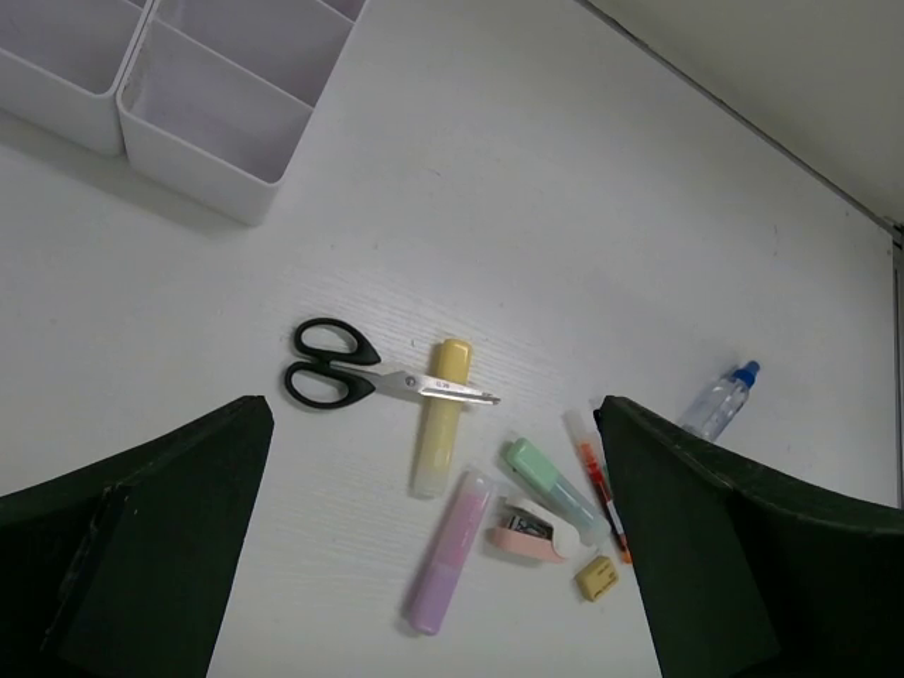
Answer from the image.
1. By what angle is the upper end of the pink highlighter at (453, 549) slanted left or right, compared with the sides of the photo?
23 deg right
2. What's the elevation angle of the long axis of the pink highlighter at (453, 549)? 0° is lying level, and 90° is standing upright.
2 deg
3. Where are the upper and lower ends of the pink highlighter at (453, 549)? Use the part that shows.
(484, 474) and (418, 631)
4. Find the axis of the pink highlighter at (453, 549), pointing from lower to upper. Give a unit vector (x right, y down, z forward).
[0.40, -0.82, 0.41]
